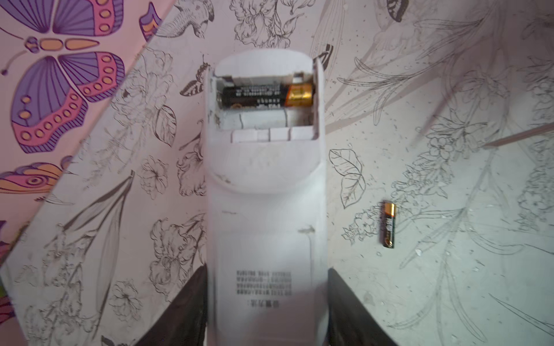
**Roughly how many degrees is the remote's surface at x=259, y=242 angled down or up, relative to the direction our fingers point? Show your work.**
Normal (right, down, forward): x=-0.04, y=-0.05, z=-1.00
Fingers: x=-0.06, y=-0.46, z=0.88
Result: Up by 30 deg.

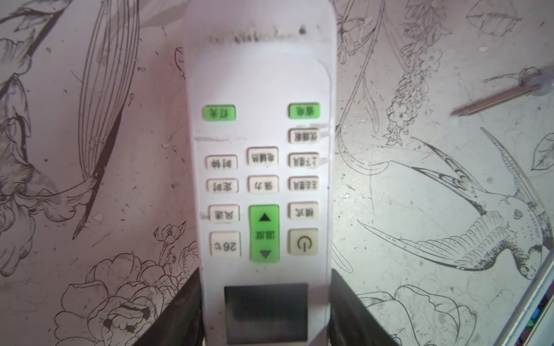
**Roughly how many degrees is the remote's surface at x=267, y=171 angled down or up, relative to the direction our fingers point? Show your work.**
Normal (right, down, forward): x=0.06, y=0.14, z=-0.99
Fingers: x=-0.06, y=-0.46, z=0.88
Result: Up by 19 deg.

